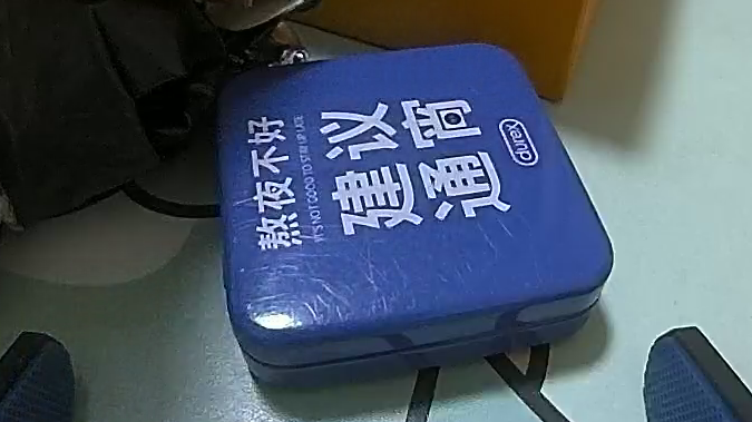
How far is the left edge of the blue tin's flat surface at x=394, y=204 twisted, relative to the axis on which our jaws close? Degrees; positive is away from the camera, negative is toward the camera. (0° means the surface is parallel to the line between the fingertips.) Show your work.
Normal (right, down, forward): [0.00, -0.57, -0.82]
Line between the fingertips: [1.00, 0.00, 0.03]
Result: 2
